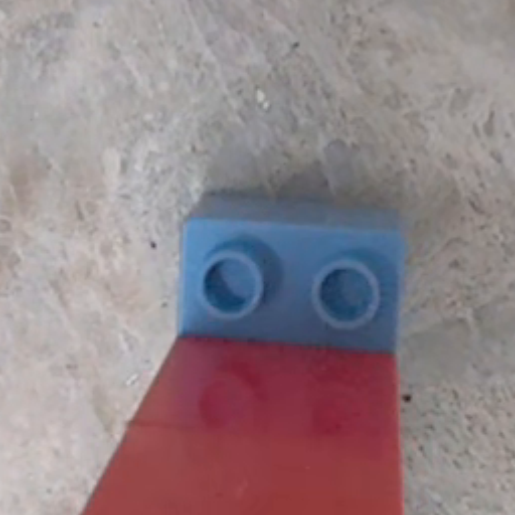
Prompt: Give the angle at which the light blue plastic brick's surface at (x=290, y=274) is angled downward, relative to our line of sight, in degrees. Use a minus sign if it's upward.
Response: 14

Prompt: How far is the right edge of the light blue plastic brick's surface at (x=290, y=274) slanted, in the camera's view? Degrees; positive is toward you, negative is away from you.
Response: 3

